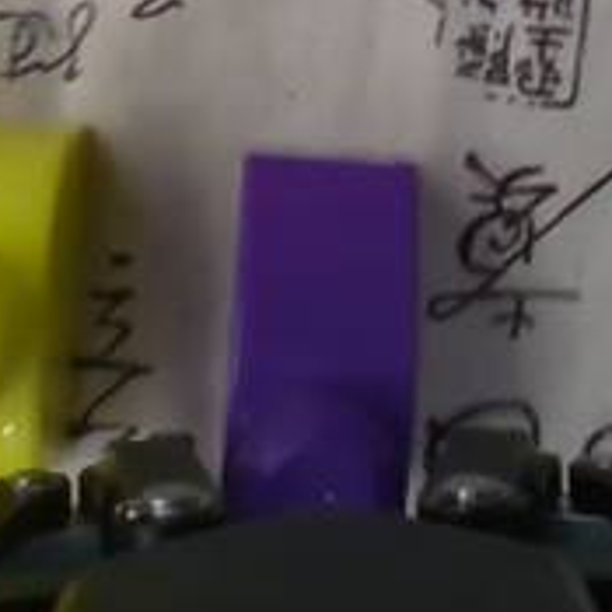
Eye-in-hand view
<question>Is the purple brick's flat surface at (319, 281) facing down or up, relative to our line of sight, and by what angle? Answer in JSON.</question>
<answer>{"direction": "up", "degrees": 19}</answer>
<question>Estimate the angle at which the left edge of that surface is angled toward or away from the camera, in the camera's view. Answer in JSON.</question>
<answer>{"direction": "none", "degrees": 0}</answer>
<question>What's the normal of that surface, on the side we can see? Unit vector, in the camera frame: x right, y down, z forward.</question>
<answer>[0.00, -0.30, -0.95]</answer>
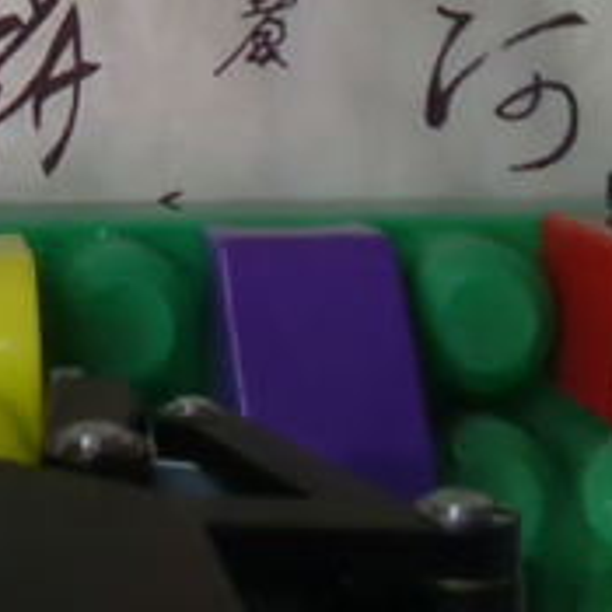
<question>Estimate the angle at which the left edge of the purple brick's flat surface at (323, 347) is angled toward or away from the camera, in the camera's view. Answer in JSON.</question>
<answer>{"direction": "toward", "degrees": 14}</answer>
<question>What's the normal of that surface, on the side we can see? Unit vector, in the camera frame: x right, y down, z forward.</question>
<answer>[0.23, -0.16, -0.96]</answer>
